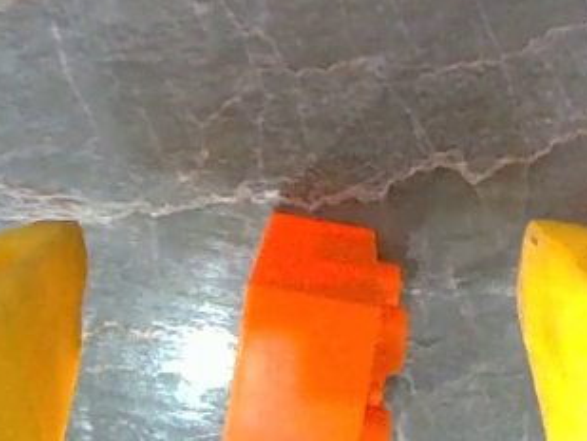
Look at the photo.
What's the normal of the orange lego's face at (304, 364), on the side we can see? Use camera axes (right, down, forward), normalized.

x=-0.09, y=0.30, z=-0.95

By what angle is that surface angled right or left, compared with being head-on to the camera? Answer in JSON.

{"direction": "left", "degrees": 5}

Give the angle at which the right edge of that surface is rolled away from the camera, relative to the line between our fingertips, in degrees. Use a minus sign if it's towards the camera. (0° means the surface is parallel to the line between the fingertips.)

-4

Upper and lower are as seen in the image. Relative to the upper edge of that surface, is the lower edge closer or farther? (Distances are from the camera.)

farther

